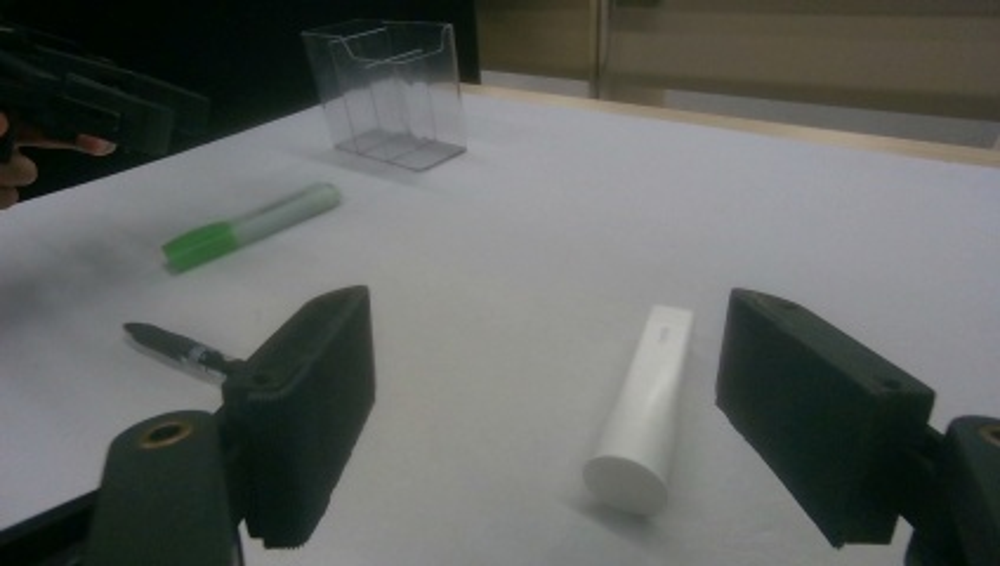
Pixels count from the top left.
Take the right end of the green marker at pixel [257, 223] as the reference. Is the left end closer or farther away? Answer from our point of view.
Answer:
closer
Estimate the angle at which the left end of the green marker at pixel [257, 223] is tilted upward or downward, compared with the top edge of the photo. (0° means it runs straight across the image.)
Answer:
22° downward
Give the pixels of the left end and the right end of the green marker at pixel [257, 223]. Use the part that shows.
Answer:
[166, 260] and [338, 191]
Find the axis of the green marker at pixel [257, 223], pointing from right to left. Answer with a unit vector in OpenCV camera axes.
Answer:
x=-0.72, y=0.44, z=-0.53
